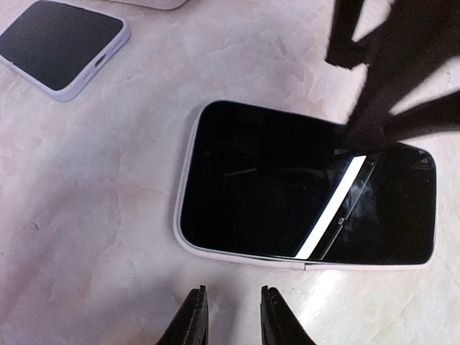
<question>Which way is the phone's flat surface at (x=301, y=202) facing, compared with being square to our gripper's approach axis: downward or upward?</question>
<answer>Up.</answer>
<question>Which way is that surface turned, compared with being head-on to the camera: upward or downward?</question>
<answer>Up.</answer>
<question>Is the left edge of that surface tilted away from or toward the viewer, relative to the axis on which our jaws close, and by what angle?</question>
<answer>4° toward.</answer>
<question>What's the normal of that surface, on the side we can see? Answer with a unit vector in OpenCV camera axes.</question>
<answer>x=0.05, y=-0.28, z=-0.96</answer>
